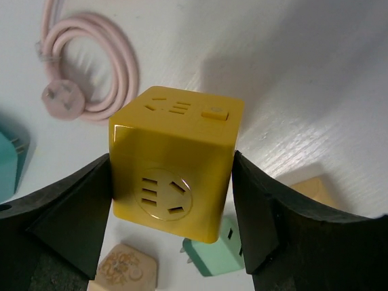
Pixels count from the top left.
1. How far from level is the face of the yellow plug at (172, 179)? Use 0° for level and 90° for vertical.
9 degrees
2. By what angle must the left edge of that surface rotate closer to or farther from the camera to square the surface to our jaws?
Turn it 15 degrees closer to the camera
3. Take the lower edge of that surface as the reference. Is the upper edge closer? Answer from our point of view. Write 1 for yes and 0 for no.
1
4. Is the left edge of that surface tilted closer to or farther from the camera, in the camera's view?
Farther
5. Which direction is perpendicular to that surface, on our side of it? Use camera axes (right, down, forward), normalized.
x=-0.23, y=0.46, z=-0.86
